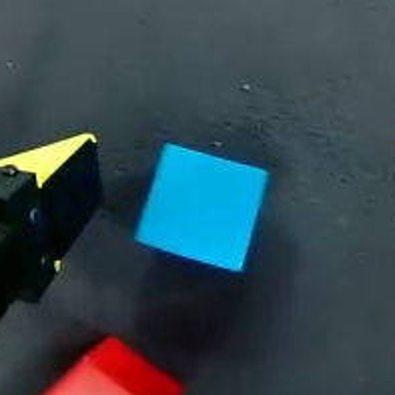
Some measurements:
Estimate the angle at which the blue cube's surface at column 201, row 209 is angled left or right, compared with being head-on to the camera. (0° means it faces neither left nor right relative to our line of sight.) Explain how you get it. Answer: Normal (right, down, forward): (-0.08, -0.09, -0.99)
Result: Left by 4°.
